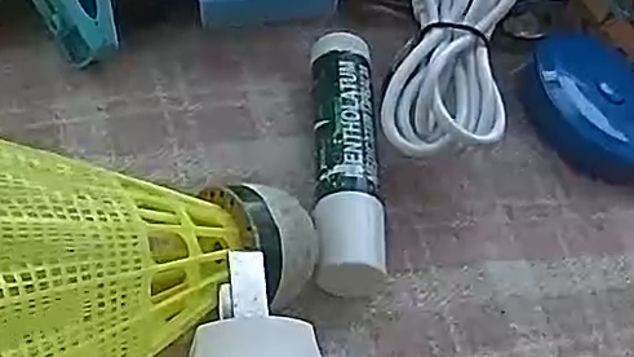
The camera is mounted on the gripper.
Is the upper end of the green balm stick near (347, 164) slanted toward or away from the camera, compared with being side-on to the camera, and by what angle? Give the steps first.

Ends: upper (338, 31); lower (353, 298)
Axis, lower to upper (right, down, forward): (-0.02, -0.81, 0.59)
Result: away by 38 deg

